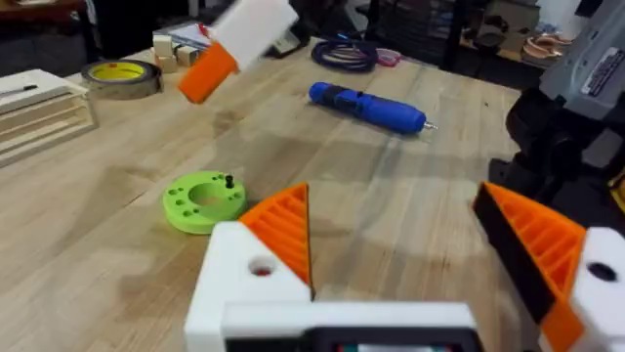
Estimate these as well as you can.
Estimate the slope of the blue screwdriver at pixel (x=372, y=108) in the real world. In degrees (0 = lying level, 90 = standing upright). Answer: 1°
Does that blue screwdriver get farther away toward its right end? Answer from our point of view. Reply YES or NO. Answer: NO
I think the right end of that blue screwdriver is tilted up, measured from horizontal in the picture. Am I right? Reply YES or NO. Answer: NO
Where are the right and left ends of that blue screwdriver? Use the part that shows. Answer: (x=436, y=129) and (x=309, y=88)
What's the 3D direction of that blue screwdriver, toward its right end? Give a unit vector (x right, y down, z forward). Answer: (0.89, 0.36, -0.29)
